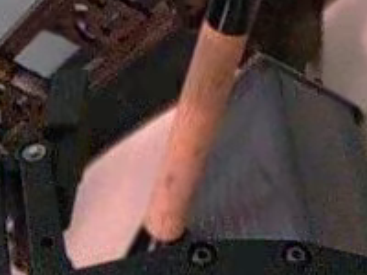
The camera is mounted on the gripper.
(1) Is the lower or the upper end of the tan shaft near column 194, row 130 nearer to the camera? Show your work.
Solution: Ends: upper column 227, row 29; lower column 157, row 241
Axis, lower to upper (right, down, forward): (0.24, -0.71, -0.66)
Result: the upper end
